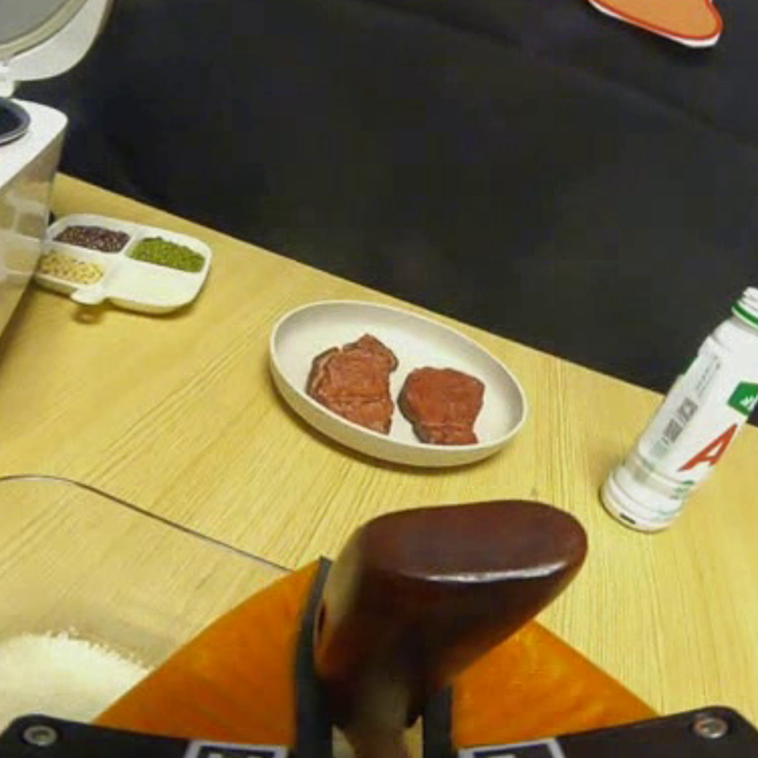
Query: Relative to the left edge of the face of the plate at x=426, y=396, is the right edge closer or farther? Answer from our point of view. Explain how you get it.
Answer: Normal (right, down, forward): [0.27, -0.80, -0.54]
Result: farther
